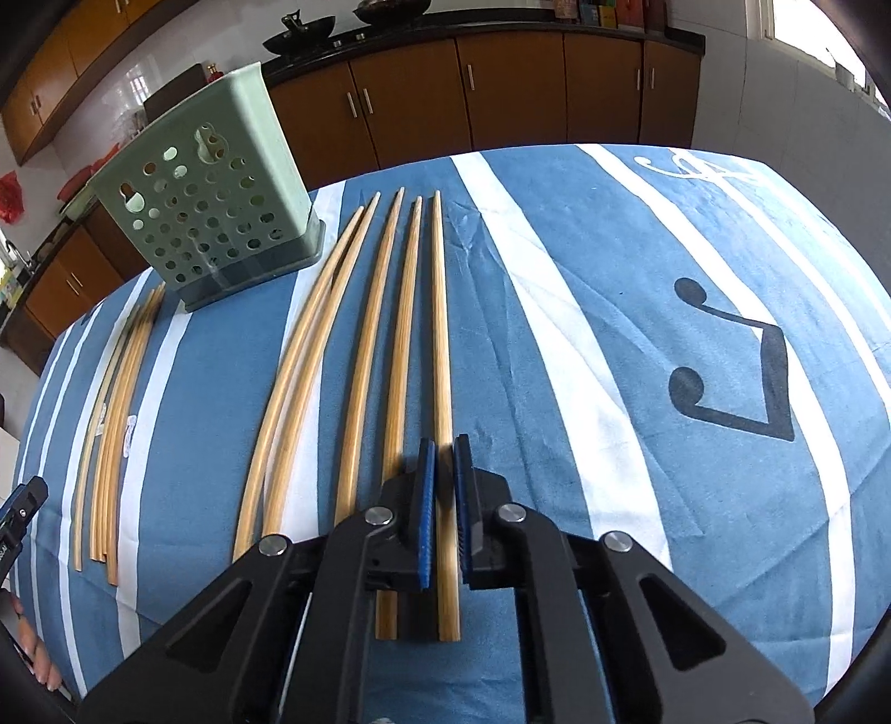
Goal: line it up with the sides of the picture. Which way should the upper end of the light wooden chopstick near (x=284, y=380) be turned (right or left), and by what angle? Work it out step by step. Ends: upper (x=360, y=205); lower (x=238, y=563)
Result: turn it left by 19°
